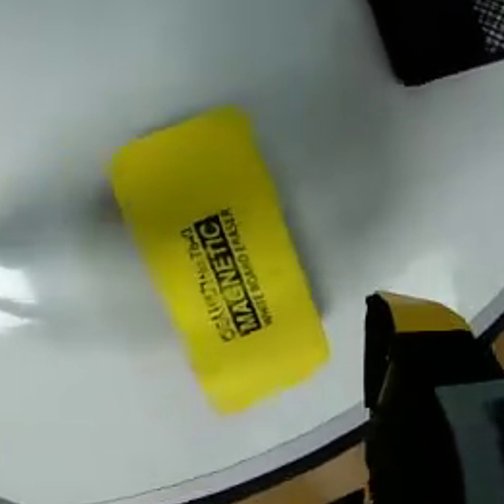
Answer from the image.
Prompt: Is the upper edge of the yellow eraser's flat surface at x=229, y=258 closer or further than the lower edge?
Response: Closer.

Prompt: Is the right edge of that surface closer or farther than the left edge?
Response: Farther.

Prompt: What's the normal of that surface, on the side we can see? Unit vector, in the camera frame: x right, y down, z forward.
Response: [0.24, 0.20, -0.95]

